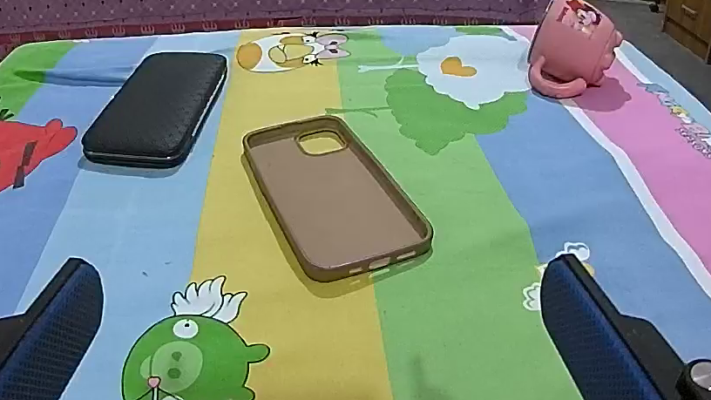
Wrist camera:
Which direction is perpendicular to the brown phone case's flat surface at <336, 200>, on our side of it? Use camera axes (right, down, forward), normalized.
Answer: x=0.03, y=-0.79, z=-0.61
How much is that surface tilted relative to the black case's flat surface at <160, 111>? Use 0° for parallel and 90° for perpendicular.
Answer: 5°
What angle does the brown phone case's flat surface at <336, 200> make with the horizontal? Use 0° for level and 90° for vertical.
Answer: 2°
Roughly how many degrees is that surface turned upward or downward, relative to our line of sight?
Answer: 53° up
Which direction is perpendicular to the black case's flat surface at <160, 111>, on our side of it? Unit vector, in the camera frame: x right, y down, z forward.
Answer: x=0.07, y=-0.75, z=-0.66
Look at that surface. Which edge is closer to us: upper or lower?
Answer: lower
